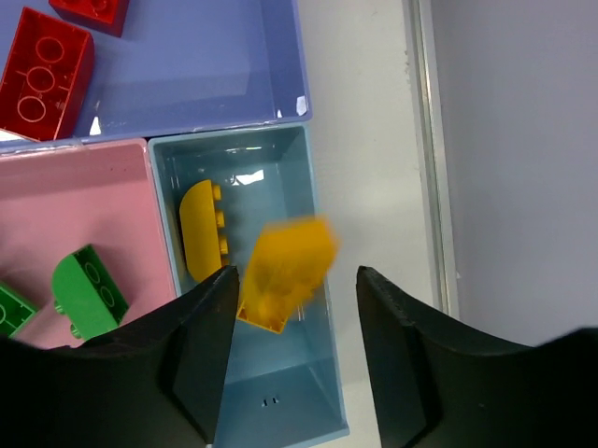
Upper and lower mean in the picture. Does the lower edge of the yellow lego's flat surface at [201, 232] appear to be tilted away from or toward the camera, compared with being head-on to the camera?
away from the camera
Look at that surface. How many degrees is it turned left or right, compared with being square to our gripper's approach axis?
15° right
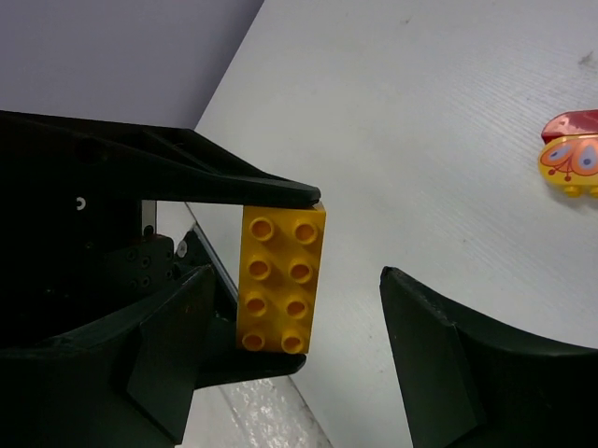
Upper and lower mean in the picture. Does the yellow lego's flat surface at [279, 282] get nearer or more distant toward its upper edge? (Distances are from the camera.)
nearer
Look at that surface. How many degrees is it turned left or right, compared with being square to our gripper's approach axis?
3° right
